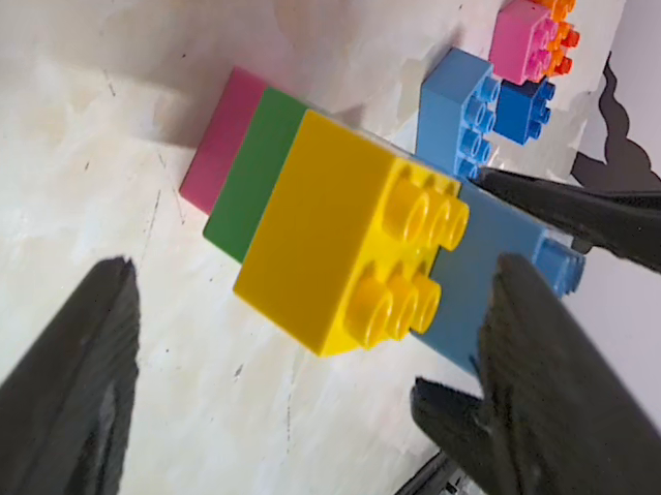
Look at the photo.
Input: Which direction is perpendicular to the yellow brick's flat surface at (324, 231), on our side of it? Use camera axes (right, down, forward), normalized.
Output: [-0.40, 0.02, -0.92]
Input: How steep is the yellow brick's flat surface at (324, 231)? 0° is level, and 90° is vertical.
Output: 90 deg
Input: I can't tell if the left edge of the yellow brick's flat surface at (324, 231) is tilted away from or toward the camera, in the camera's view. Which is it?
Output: away
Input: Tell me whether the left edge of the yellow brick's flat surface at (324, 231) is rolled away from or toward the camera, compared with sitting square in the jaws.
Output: away
